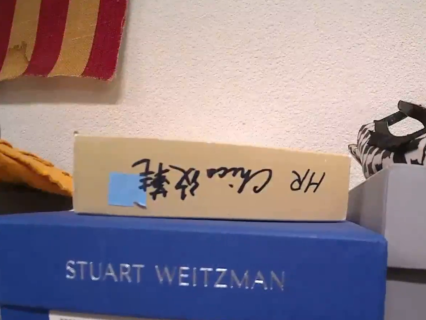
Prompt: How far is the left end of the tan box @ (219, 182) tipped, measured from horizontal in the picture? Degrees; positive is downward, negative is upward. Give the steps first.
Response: Ends: left (73, 174); right (348, 193)
Result: -4

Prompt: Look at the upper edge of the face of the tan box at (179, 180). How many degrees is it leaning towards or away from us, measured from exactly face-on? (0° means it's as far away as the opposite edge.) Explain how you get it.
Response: Normal (right, down, forward): (0.08, -0.05, -1.00)
Result: 0°

